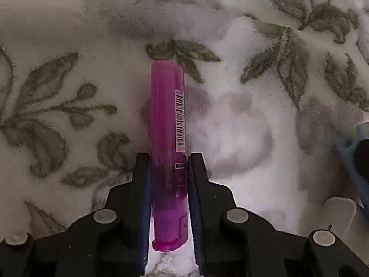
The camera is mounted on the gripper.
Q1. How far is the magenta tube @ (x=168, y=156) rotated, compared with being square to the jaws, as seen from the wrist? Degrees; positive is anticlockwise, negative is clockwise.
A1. 3

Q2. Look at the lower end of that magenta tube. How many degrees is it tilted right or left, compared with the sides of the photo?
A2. 2° right

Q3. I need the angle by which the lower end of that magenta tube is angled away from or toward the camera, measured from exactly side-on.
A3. 4° away

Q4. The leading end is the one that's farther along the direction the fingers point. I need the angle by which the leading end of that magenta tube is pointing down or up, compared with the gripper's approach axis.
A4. 65° up

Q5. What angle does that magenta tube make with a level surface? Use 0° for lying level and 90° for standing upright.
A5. 0°

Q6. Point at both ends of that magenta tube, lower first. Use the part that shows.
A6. (x=172, y=252) and (x=165, y=60)

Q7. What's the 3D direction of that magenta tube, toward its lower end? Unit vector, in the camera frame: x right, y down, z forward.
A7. x=0.04, y=1.00, z=0.00

